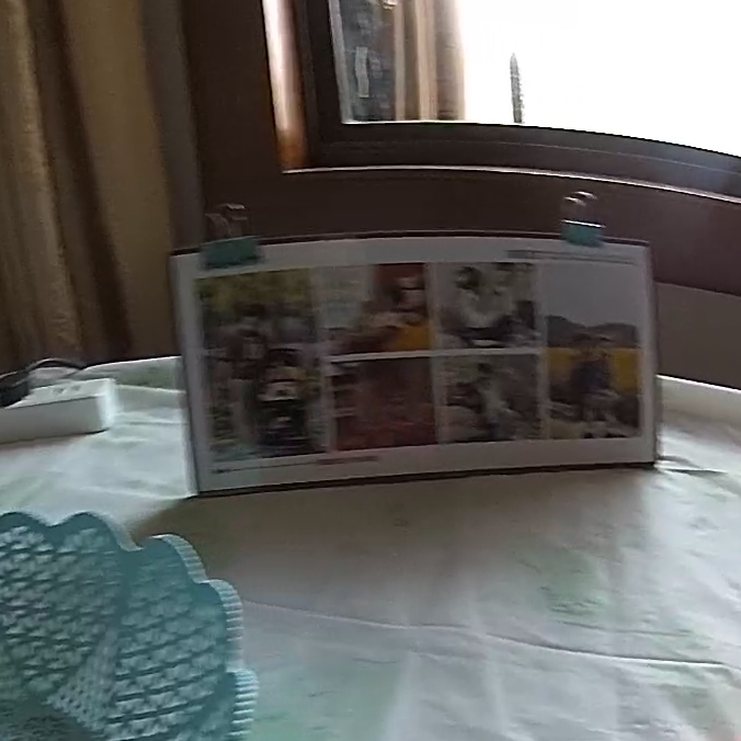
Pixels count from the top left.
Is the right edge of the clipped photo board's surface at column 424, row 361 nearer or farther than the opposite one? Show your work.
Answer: Normal (right, down, forward): (0.13, 0.01, -0.99)
Result: Farther.
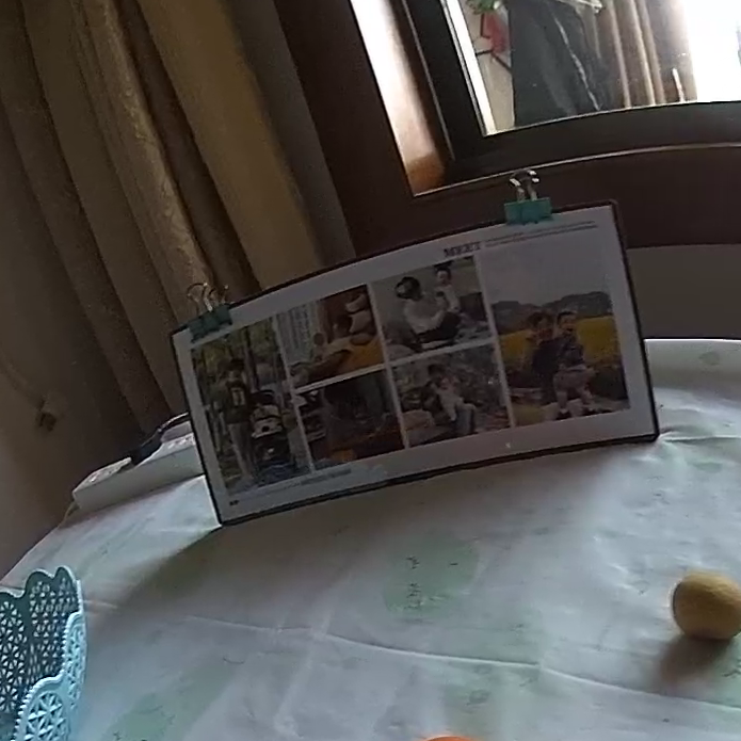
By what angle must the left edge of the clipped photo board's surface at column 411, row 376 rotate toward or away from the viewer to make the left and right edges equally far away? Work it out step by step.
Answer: Normal (right, down, forward): (-0.34, 0.03, -0.94)
Result: Turn it 16 deg toward the viewer.
